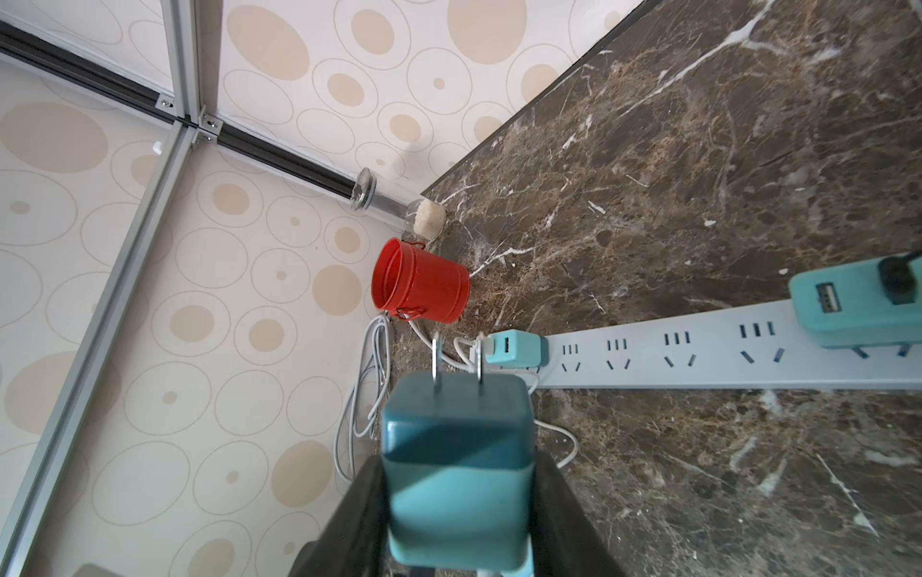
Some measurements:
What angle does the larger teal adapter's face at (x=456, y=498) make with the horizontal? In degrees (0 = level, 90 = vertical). 55°.
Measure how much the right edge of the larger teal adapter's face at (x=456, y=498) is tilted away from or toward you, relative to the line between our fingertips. 5° toward.
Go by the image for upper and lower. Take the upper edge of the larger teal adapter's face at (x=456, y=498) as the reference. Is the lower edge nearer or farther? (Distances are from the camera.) Farther.
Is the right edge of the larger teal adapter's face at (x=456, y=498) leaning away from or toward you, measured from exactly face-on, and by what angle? 8° toward.
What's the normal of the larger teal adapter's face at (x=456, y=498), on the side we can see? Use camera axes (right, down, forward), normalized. (-0.09, 0.20, -0.97)
